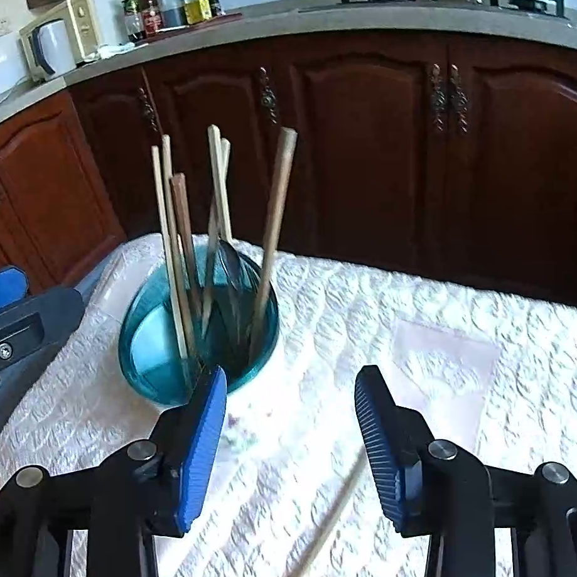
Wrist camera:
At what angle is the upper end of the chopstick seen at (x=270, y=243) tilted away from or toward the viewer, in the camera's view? 24 degrees toward
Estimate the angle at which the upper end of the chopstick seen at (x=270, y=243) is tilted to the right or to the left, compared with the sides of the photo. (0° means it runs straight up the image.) 9 degrees right
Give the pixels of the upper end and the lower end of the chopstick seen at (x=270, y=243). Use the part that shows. (x=289, y=128) and (x=252, y=359)
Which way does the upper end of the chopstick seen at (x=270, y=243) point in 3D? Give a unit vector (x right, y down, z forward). [0.17, -0.87, -0.47]
